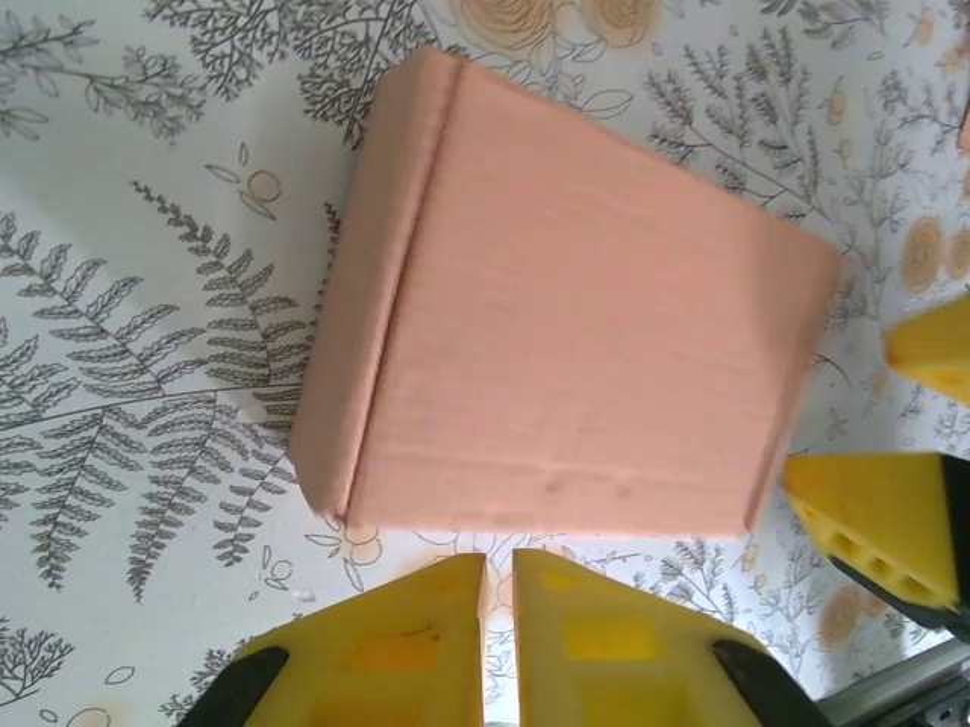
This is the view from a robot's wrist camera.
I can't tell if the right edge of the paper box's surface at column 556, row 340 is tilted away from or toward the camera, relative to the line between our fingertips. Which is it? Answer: Away
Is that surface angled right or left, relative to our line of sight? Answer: Right
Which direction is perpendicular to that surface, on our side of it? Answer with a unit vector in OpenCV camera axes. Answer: [0.47, 0.22, -0.85]
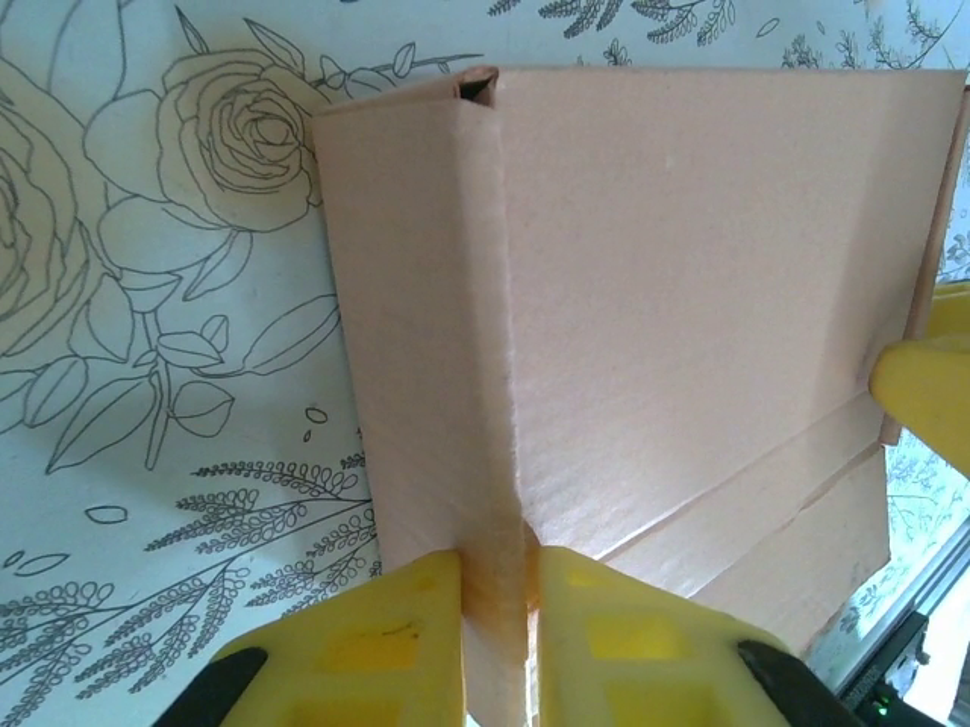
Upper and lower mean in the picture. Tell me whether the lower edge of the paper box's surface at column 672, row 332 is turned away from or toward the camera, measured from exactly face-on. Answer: Away
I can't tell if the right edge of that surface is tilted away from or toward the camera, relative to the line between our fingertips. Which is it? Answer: Away
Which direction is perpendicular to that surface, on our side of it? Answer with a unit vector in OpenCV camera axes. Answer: [0.60, 0.26, -0.76]
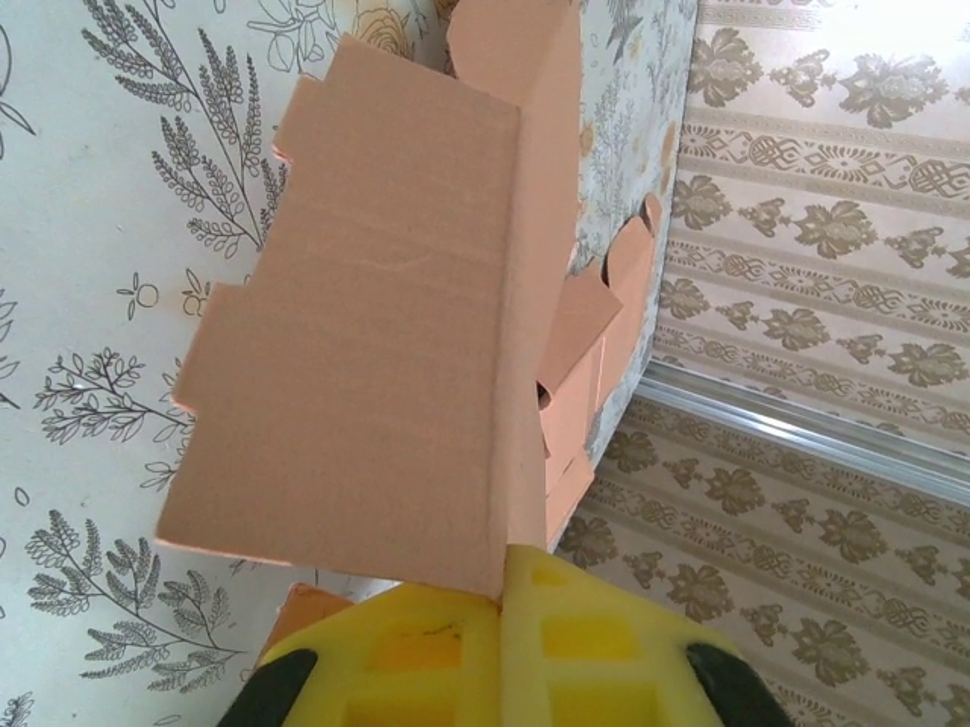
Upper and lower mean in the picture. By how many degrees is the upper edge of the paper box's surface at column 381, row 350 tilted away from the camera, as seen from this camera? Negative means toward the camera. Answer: 23
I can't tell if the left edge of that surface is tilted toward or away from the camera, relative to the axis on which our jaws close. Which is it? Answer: Toward
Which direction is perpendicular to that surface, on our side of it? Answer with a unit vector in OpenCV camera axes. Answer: [0.32, -0.37, -0.87]
